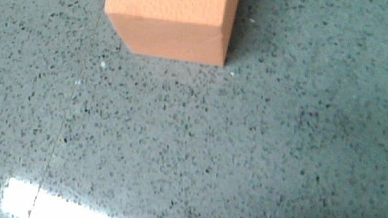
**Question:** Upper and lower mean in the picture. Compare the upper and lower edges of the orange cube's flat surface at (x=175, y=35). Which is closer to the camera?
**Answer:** the upper edge

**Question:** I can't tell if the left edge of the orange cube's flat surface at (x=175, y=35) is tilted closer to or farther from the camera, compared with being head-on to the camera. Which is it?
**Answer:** farther from the camera

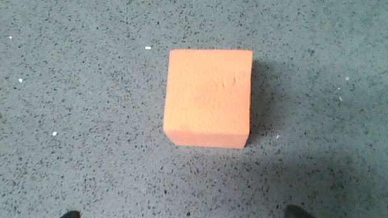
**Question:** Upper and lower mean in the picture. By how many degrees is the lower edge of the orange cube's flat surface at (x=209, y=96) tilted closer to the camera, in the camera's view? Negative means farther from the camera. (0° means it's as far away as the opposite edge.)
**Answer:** 17

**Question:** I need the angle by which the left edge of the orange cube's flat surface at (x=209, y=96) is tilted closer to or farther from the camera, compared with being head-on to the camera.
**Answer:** farther from the camera by 2 degrees

